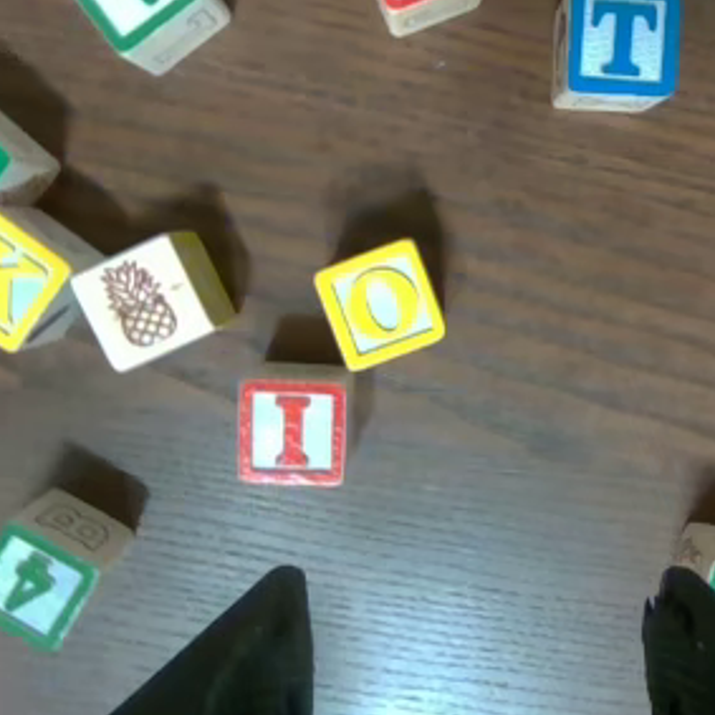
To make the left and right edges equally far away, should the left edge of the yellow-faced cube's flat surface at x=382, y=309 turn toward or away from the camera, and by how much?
turn it toward the camera by 3°
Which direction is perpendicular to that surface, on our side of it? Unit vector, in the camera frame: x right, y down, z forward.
[-0.08, 0.12, -0.99]
